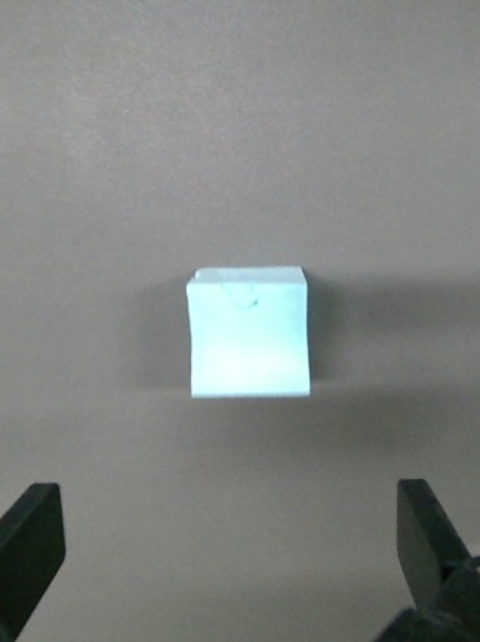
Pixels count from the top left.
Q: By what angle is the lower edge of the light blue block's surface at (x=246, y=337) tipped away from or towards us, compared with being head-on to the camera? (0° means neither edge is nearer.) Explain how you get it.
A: Normal (right, down, forward): x=-0.04, y=0.13, z=-0.99
Result: 9 degrees away.
